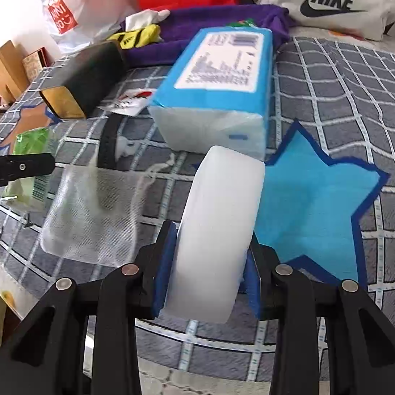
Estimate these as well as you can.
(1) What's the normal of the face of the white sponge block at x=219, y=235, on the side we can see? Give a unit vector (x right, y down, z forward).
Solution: x=0.07, y=-0.12, z=-0.99
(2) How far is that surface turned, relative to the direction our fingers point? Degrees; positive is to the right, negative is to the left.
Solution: 7
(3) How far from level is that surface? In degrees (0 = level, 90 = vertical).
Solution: 26 degrees
